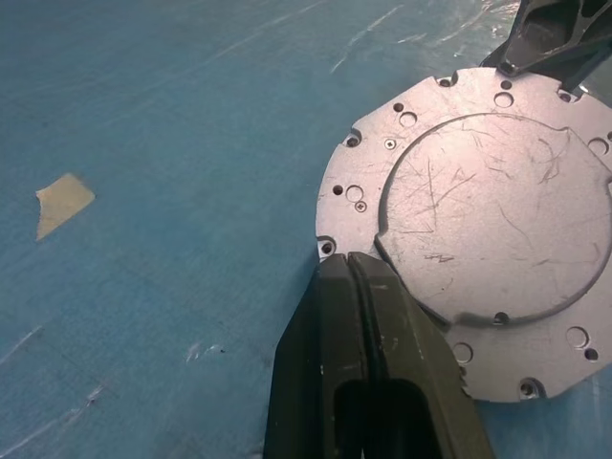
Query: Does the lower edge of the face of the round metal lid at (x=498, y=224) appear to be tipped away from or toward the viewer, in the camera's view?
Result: Toward
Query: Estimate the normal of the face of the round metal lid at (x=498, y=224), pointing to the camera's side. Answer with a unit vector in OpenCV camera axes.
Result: (-0.09, -0.33, -0.94)
